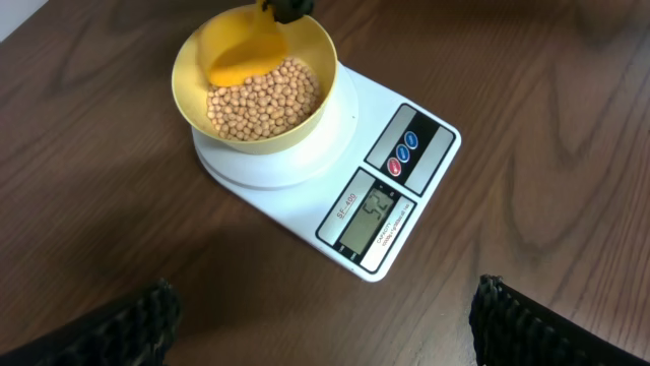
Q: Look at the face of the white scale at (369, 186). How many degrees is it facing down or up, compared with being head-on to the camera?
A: Up by 17 deg
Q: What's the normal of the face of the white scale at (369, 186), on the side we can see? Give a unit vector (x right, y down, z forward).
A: (0.03, -0.30, -0.95)
